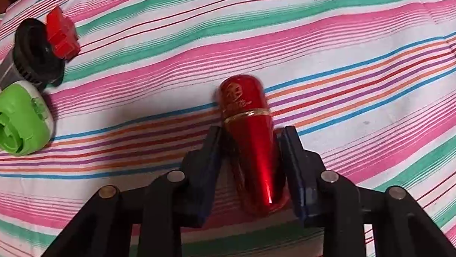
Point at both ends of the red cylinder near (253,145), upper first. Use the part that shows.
(239,74) and (267,214)
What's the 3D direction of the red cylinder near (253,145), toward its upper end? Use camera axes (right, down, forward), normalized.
(-0.14, -0.94, 0.30)
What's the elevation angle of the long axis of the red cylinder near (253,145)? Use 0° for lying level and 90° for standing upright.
5 degrees
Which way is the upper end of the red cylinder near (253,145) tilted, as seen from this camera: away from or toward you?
away
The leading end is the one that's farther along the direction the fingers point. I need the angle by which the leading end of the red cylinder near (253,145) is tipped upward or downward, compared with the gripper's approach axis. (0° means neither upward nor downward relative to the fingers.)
up by 44 degrees
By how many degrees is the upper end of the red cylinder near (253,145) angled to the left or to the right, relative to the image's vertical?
left by 11 degrees
